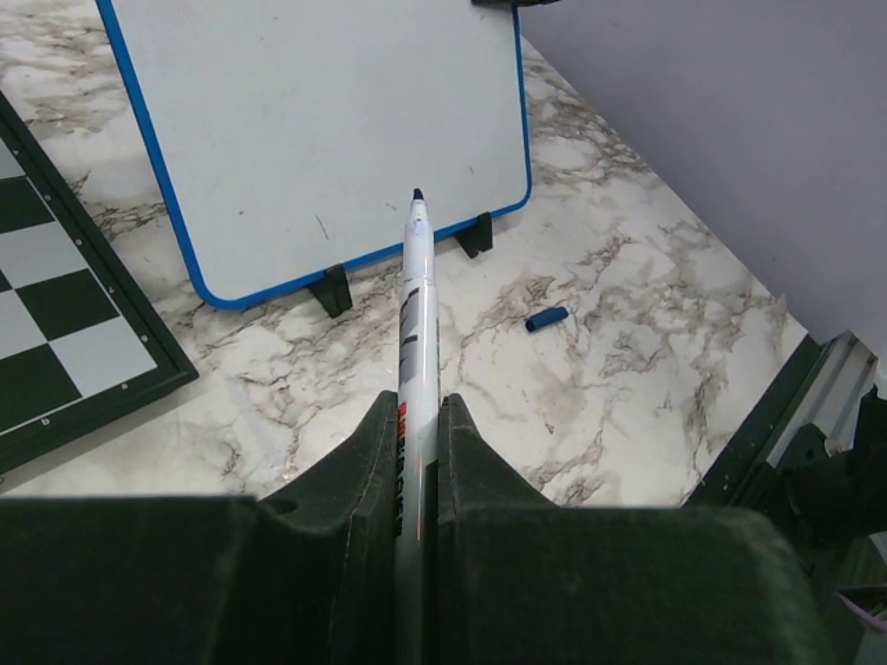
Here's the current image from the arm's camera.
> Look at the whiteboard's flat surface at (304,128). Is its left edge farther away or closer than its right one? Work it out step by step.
Normal (right, down, forward): x=0.58, y=0.20, z=-0.79
Result: Closer.
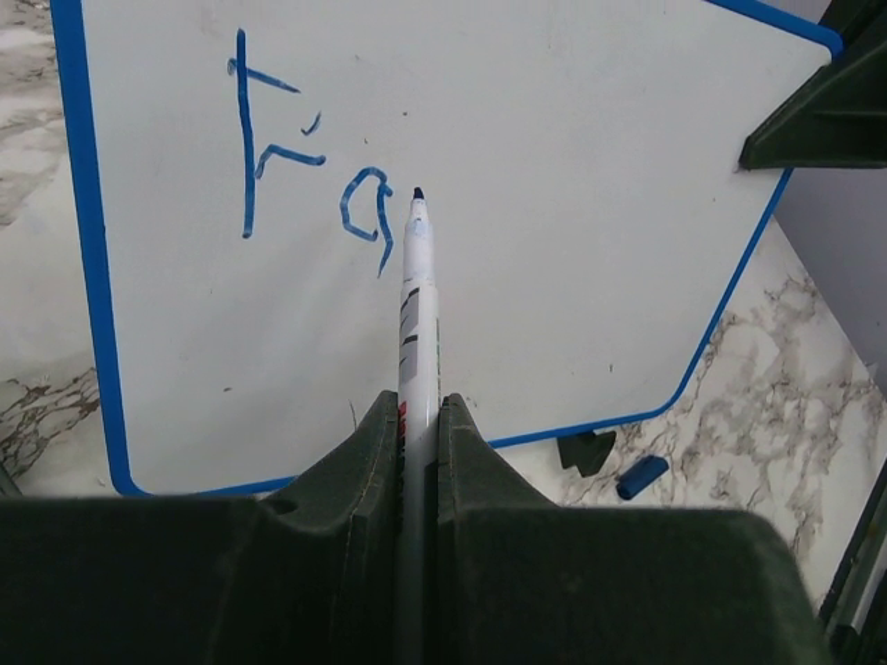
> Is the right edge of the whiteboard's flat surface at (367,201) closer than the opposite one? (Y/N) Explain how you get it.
Normal (right, down, forward): x=0.44, y=0.49, z=-0.75
Result: N
